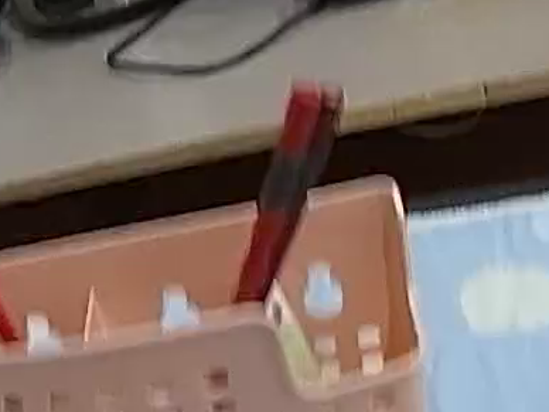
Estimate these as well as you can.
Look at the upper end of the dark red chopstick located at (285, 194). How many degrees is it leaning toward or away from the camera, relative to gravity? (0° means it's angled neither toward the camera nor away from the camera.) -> 3 degrees toward the camera.
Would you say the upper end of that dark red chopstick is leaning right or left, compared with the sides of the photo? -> Right.
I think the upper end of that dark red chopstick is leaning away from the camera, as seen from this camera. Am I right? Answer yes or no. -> No.
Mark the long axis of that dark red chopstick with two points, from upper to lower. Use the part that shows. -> (322, 83) and (246, 305)
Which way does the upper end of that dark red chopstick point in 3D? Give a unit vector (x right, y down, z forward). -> x=0.28, y=-0.81, z=-0.52
